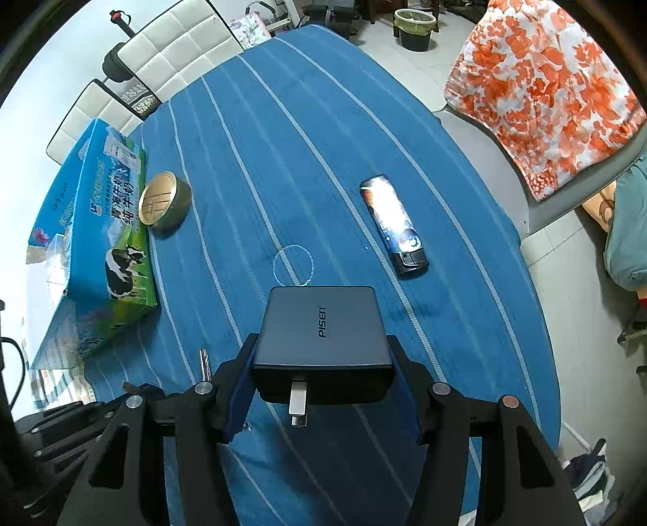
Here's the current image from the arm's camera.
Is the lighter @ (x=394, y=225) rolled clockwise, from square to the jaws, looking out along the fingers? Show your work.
Ends: upper (x=370, y=177); lower (x=416, y=274)
Axis, lower to upper (right, down, forward): x=-0.34, y=-0.91, z=0.24
Fingers: x=-0.01, y=-0.21, z=0.98
Result: no
